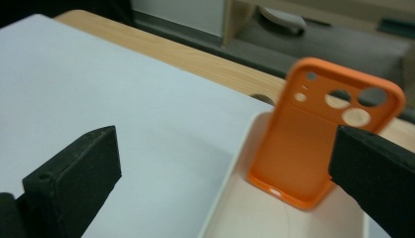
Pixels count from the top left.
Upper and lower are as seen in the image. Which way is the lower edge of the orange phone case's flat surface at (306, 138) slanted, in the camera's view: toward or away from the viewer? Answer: Away.
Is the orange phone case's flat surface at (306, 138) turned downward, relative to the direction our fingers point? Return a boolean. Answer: True
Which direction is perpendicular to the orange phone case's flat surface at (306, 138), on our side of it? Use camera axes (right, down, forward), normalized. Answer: x=-0.44, y=0.52, z=-0.73
